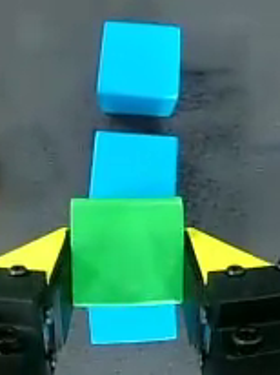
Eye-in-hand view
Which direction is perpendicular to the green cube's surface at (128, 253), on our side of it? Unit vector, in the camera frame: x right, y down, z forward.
(0.06, -0.13, -0.99)
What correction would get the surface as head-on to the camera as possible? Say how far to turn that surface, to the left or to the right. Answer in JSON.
{"turn": "left", "degrees": 2}
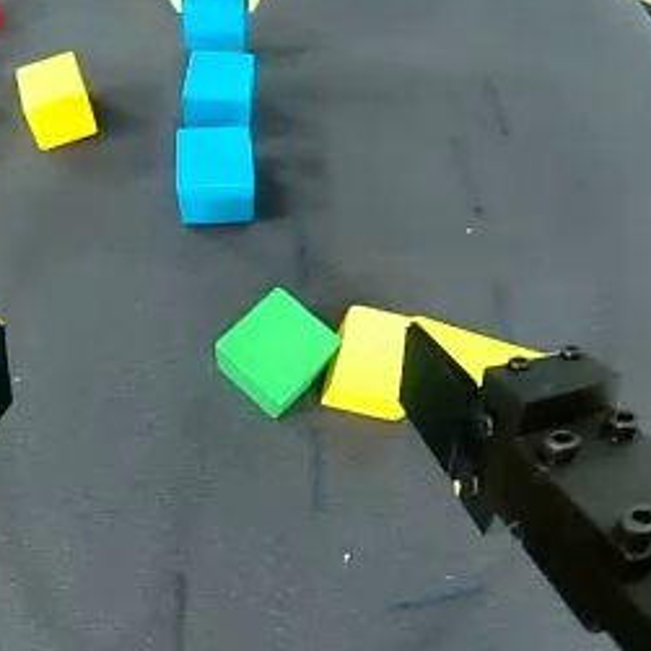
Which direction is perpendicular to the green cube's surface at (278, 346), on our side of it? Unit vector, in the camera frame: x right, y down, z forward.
(0.13, -0.31, -0.94)
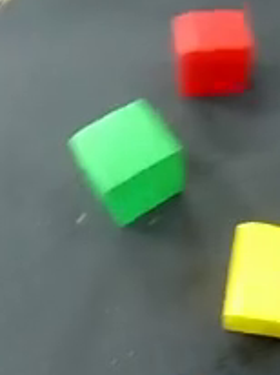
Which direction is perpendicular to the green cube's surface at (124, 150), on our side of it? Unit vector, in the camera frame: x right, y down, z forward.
(-0.16, -0.48, -0.86)
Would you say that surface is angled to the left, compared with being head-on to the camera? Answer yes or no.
Yes.
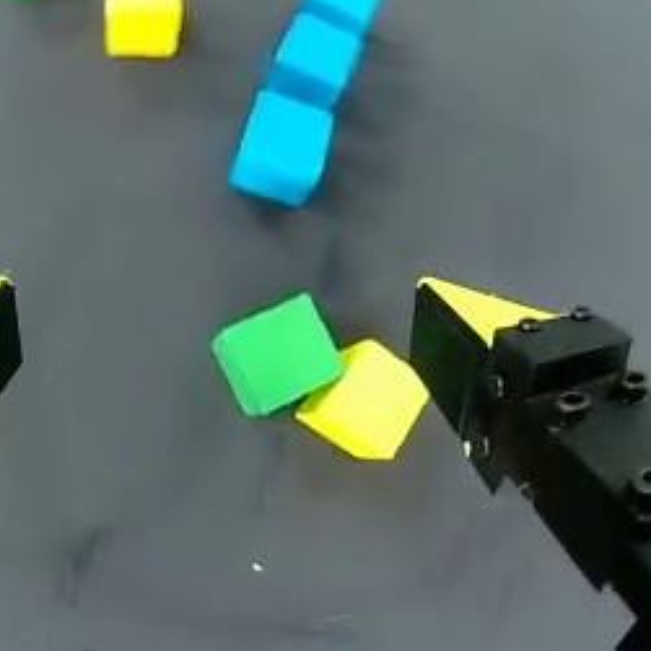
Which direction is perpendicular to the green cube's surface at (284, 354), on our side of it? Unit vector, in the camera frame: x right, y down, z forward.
(0.30, -0.18, -0.94)
